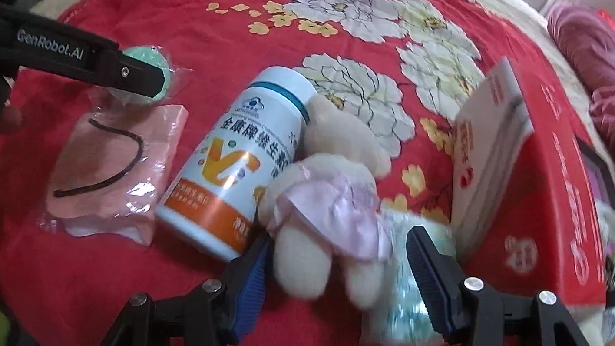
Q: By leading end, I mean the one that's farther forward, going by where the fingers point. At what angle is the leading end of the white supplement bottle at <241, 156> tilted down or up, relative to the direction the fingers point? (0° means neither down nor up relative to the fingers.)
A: Up by 40°.
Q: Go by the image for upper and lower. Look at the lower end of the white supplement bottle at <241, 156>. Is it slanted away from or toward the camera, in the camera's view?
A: Toward the camera.
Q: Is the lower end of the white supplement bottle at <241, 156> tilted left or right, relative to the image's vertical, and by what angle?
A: Left by 32°.
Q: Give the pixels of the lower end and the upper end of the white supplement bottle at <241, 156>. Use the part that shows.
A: <191, 243> and <298, 72>
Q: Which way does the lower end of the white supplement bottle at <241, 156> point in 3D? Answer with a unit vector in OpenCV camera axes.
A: x=-0.38, y=0.80, z=-0.47
